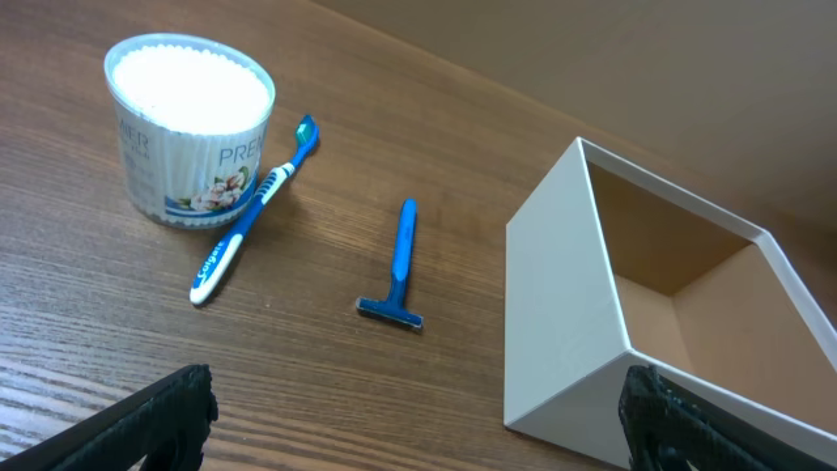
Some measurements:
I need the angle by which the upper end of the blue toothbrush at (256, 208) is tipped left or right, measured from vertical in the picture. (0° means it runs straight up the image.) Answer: 37° right.
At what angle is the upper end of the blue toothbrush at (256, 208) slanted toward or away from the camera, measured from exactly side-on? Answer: 44° away.
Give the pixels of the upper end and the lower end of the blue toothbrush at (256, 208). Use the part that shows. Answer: (320, 124) and (186, 300)
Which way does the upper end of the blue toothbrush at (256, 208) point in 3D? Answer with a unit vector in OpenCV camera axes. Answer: x=0.18, y=-0.65, z=0.74
